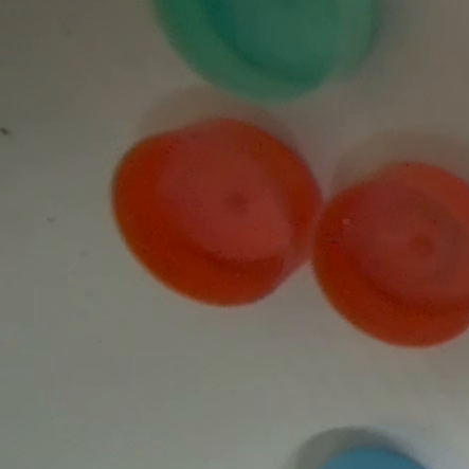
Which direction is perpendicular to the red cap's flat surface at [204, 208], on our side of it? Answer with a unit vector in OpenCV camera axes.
x=-0.52, y=0.36, z=-0.77

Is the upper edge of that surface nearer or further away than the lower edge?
Nearer.

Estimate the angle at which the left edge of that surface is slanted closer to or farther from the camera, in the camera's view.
35° farther.

